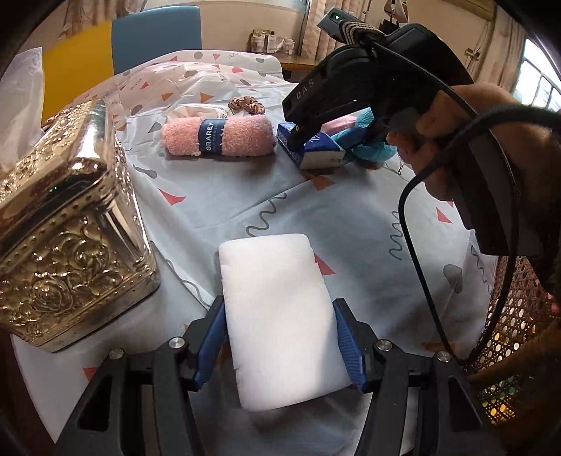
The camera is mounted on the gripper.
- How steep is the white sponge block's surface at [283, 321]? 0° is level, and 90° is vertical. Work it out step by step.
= Normal (right, down, forward): (0.10, -0.62, -0.78)
Up: (0.12, -0.64, -0.76)
Result: 2°.
